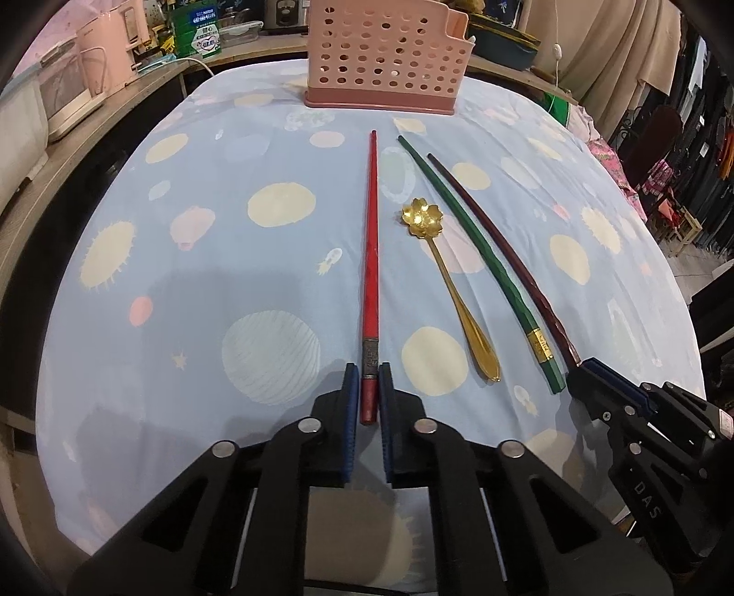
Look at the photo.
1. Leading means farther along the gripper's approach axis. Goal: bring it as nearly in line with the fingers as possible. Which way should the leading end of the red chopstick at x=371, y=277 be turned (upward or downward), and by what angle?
Turn it down by 45 degrees.
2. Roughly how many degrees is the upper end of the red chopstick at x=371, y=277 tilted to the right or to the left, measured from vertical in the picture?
Right by 1 degree.
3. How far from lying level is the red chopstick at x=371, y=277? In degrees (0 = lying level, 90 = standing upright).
1 degree.
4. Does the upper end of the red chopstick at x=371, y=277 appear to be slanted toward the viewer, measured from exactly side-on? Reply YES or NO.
NO
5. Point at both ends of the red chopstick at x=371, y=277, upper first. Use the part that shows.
x=372, y=130 and x=368, y=424
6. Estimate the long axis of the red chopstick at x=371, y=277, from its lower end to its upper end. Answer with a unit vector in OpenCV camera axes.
[0.02, -0.87, 0.49]
